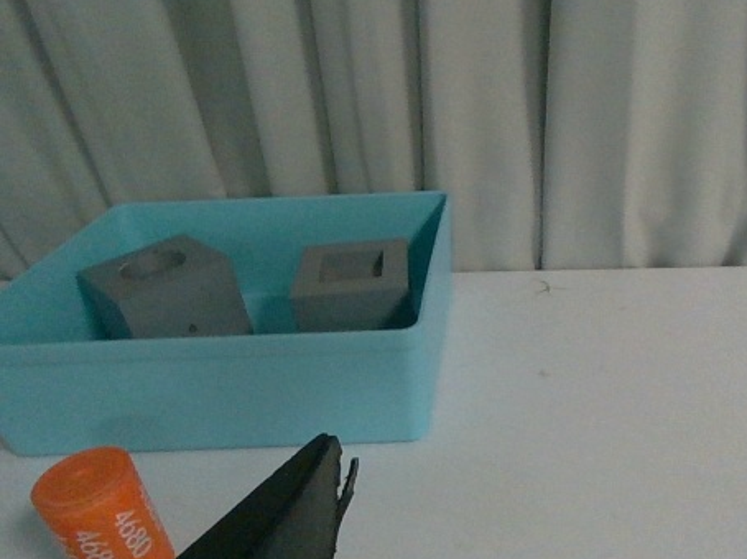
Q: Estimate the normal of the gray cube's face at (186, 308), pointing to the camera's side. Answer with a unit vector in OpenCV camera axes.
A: (0.61, 0.29, -0.74)
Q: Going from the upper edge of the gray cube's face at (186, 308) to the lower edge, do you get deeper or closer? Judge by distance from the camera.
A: Deeper.
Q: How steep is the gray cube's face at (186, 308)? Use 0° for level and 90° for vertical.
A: 89°.
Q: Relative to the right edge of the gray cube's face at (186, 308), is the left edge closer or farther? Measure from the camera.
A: Closer.
